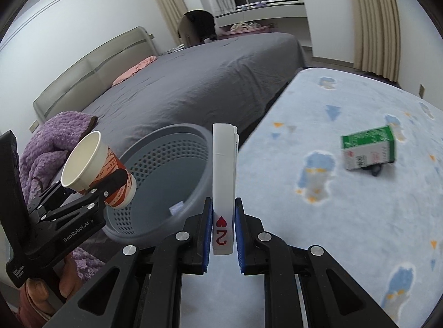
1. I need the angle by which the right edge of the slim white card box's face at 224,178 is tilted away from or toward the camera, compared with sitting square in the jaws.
away from the camera by 3 deg
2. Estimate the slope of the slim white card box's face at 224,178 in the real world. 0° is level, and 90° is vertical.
47 deg
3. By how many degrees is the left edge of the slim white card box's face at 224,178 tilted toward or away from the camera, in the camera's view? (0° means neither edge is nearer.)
toward the camera by 4 deg
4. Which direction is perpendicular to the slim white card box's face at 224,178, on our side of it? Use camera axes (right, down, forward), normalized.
(0.05, 0.04, -1.00)
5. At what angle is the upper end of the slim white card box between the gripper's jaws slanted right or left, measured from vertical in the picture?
right by 1 deg
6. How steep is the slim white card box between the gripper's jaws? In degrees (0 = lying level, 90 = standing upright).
42 deg
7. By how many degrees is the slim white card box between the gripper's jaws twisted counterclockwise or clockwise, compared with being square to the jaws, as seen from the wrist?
clockwise by 1 deg
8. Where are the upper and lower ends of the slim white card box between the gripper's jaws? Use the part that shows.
225,123 and 223,255
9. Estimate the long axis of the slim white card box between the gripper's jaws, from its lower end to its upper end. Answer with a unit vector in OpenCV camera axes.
(0.02, -1.00, -0.06)
